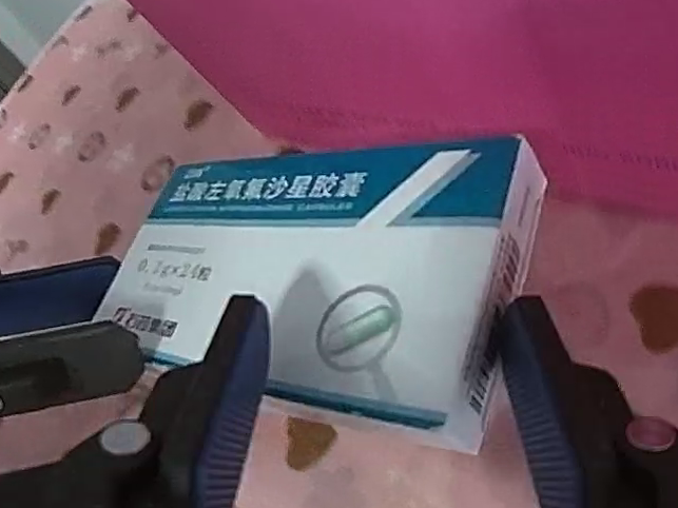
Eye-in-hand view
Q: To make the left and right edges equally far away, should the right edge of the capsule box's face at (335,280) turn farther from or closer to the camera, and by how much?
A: Turn it farther from the camera by 36 deg.
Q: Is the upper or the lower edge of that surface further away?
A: The upper edge.
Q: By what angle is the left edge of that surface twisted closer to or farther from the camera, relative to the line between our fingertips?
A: Farther from the camera by 30 deg.
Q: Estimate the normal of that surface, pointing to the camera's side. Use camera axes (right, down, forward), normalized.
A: x=-0.54, y=-0.41, z=-0.73
